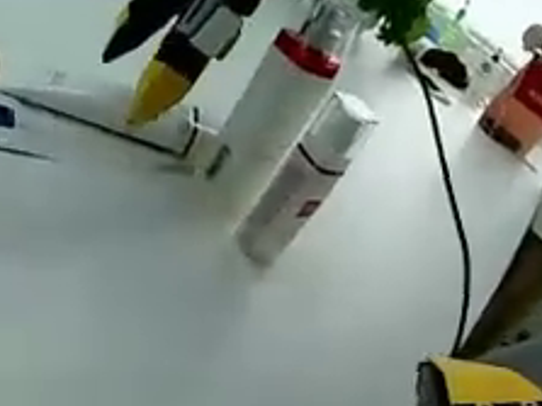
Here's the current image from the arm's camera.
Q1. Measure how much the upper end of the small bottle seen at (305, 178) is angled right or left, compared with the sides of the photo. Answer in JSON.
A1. {"direction": "right", "degrees": 36}

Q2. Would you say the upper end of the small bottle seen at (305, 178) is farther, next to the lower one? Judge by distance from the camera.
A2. No.

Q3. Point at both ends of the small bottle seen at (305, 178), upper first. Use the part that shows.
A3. (360, 99) and (247, 255)

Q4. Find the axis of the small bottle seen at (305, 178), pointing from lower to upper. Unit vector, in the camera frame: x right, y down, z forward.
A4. x=0.52, y=-0.72, z=-0.46

